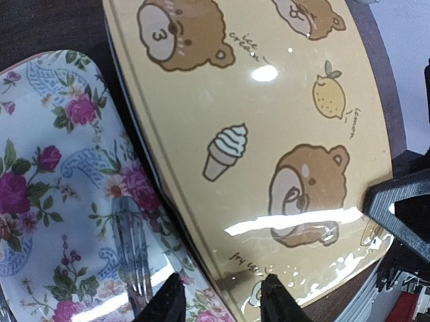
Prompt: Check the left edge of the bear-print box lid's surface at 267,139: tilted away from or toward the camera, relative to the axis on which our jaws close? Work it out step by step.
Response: Normal (right, down, forward): x=0.18, y=0.12, z=-0.98
Line between the fingertips: x=1.00, y=0.00, z=-0.03
Result: toward the camera

